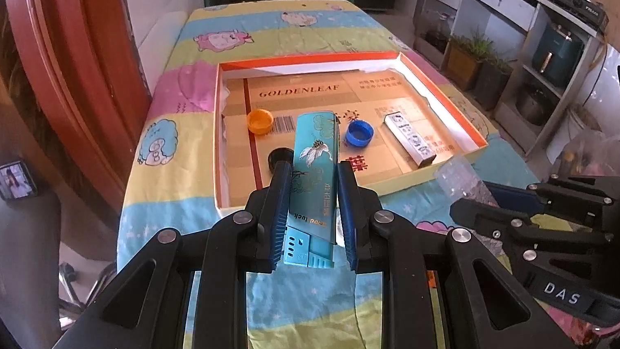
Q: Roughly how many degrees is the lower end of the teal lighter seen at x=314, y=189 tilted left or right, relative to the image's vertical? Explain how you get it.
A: Ends: lower x=307, y=266; upper x=320, y=111
Result: 5° left
